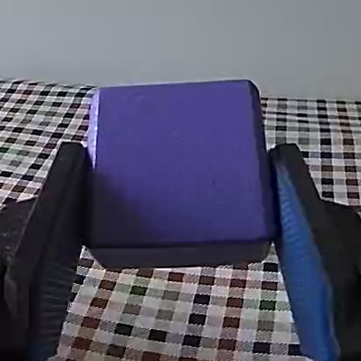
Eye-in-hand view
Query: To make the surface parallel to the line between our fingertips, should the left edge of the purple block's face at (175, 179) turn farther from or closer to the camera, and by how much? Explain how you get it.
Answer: Normal (right, down, forward): (-0.11, -0.27, -0.96)
Line between the fingertips: (1.00, 0.00, 0.01)
Result: turn it closer to the camera by 7°
